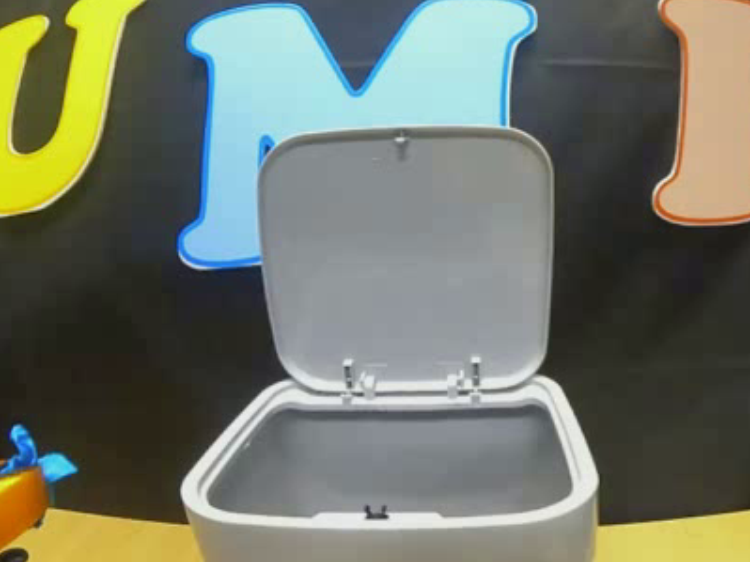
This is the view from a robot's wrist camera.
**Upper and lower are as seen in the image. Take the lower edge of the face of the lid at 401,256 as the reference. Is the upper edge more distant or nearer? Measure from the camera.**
Nearer

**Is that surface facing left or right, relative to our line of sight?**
Left

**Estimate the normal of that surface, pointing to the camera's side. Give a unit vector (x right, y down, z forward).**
x=-0.18, y=0.29, z=-0.94

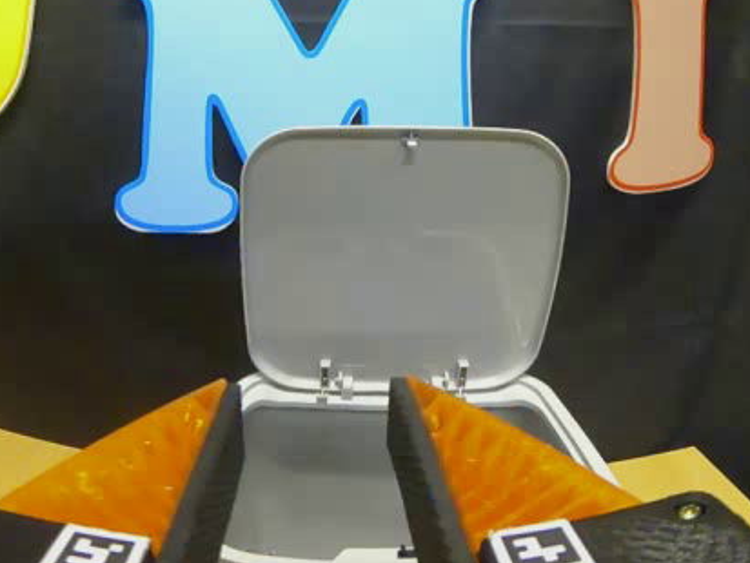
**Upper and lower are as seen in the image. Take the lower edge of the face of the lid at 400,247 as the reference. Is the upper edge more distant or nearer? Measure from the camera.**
Nearer

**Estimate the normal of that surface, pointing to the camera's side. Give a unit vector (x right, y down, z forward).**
x=0.00, y=0.47, z=-0.88

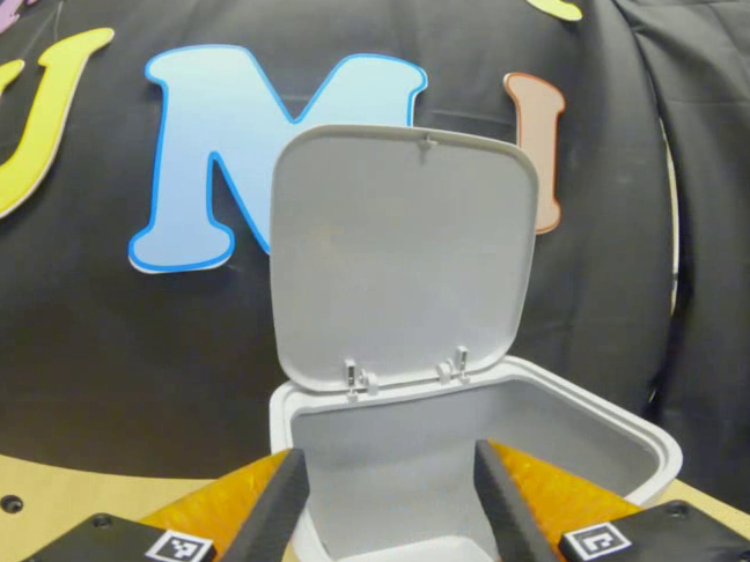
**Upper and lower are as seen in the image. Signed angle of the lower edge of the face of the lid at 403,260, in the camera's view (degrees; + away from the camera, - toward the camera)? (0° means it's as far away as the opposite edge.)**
14

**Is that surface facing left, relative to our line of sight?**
No

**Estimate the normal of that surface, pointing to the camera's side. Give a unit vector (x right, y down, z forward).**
x=0.33, y=0.28, z=-0.90

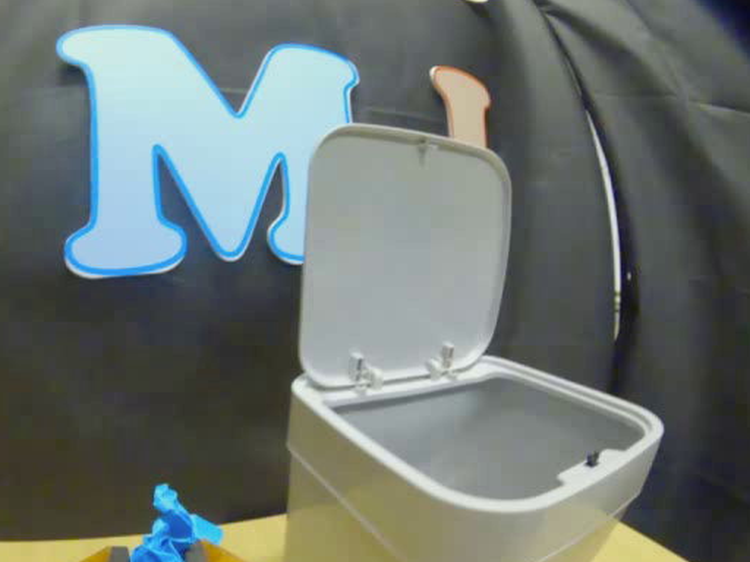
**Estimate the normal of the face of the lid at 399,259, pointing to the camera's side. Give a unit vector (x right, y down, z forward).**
x=0.59, y=0.17, z=-0.79

